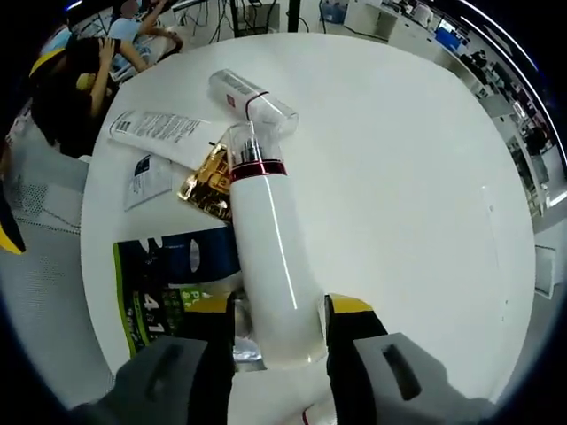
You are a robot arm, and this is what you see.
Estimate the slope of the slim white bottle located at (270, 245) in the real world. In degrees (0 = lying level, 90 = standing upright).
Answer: 1°.
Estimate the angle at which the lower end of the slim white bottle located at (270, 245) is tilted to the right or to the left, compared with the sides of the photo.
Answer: 11° to the right.
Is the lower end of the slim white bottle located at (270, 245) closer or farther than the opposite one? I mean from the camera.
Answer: Closer.
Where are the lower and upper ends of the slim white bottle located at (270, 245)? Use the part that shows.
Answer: (296, 366) and (249, 122)
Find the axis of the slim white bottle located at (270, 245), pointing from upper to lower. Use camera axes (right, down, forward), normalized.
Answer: (0.20, 0.93, -0.30)
